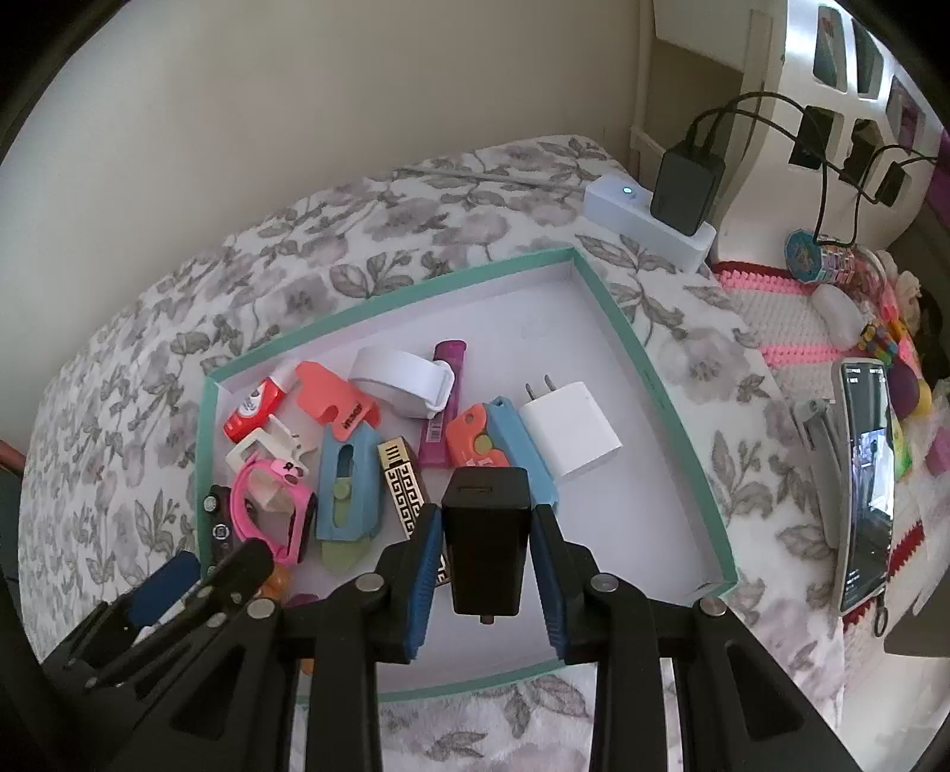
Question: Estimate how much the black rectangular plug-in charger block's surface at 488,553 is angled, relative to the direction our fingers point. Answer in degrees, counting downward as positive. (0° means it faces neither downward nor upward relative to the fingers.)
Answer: 8

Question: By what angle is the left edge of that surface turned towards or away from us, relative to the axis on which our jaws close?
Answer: 0 degrees.

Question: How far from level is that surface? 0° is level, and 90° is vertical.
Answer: 46 degrees.

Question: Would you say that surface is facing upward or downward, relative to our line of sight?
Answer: Downward.

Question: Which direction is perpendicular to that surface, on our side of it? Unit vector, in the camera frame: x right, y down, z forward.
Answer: (-0.02, 0.30, -0.95)

